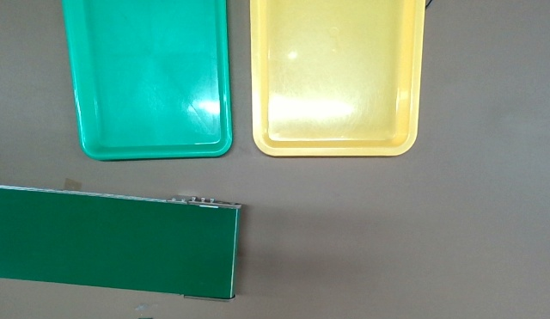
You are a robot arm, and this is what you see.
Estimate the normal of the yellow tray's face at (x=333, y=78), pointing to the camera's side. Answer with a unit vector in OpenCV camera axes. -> x=-0.03, y=0.03, z=-1.00
